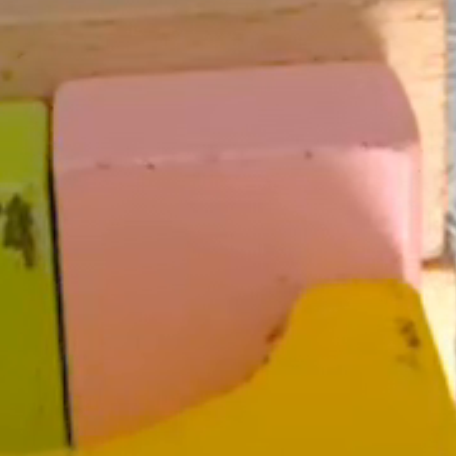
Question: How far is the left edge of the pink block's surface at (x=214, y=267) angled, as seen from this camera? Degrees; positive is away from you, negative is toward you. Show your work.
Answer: Normal (right, down, forward): [0.06, 0.35, -0.93]
Result: -3

